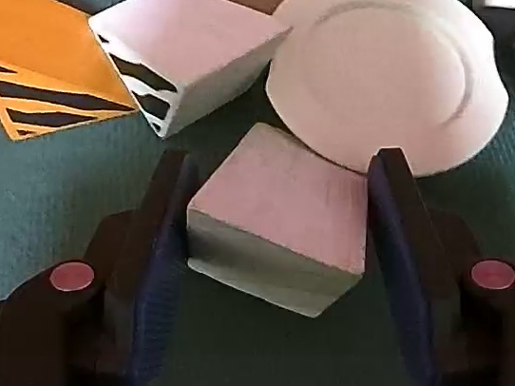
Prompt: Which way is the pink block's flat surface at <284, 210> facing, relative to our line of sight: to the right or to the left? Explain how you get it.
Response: Normal (right, down, forward): (0.29, -0.62, -0.73)
Result: to the right

